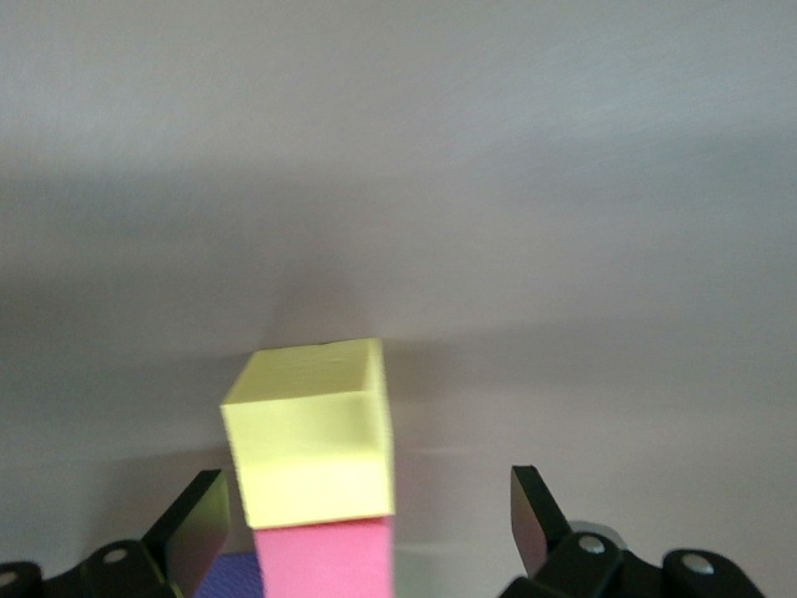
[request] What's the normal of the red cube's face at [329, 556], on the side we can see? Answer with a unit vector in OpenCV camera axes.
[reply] [0.06, 0.28, -0.96]
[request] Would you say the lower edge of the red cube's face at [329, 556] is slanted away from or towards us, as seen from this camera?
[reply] away
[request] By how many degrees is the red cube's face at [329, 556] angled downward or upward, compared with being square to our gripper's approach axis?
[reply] down by 10 degrees
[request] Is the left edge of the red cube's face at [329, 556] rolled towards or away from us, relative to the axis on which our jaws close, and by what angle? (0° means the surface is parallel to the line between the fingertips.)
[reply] towards by 3 degrees
